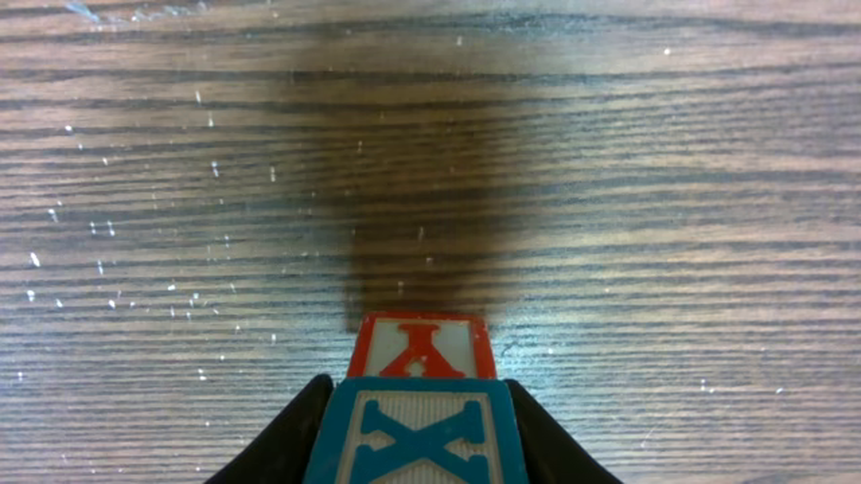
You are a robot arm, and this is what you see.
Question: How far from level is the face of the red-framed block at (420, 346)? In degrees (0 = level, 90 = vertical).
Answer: 88°

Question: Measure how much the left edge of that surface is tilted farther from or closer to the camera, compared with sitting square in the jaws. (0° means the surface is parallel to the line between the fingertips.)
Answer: closer by 1°

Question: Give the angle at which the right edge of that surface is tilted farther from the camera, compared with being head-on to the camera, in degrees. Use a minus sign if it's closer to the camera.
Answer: 1

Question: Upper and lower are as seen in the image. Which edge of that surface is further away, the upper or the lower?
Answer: upper

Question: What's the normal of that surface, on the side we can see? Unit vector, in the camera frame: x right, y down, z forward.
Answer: [0.02, -0.94, -0.33]

